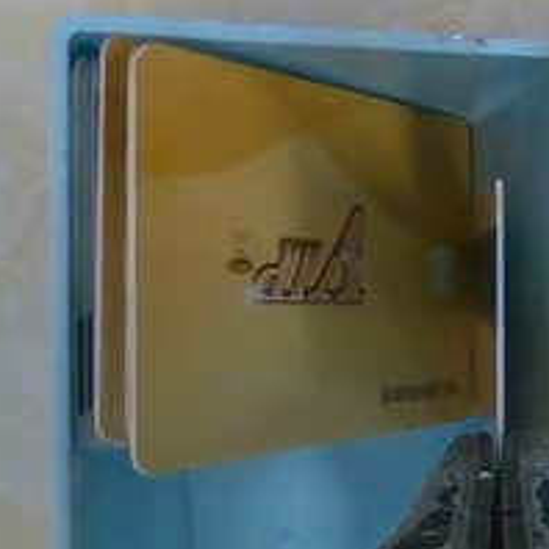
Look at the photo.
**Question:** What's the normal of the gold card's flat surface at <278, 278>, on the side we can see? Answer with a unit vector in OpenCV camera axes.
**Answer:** x=0.68, y=-0.04, z=-0.73

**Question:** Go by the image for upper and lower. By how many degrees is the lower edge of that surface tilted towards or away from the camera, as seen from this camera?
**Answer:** 3° towards

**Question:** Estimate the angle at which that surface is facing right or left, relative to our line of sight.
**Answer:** 43° right

